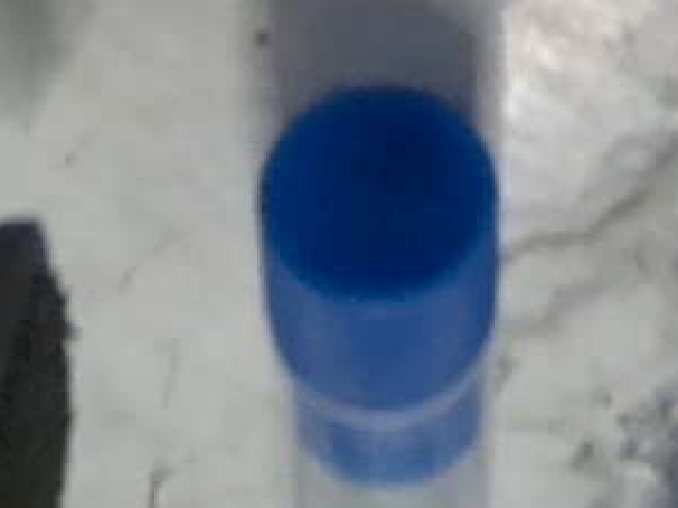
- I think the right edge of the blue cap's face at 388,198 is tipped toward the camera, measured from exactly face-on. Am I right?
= yes
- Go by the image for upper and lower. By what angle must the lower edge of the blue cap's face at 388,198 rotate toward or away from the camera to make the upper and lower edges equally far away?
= turn it away from the camera by 27 degrees
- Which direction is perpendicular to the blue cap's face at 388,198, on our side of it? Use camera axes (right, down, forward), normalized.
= [-0.16, -0.42, -0.89]
